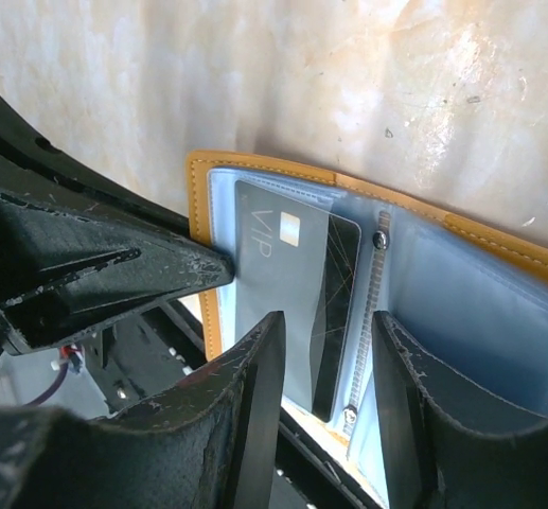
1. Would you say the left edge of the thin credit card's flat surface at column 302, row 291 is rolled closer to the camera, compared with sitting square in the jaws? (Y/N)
N
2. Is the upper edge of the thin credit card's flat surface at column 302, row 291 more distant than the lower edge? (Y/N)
N
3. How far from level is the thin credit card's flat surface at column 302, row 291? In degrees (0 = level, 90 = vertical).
8°
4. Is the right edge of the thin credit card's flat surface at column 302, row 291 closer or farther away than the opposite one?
Closer
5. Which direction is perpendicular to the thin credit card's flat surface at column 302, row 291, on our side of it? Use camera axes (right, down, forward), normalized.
(-0.68, 0.28, -0.68)
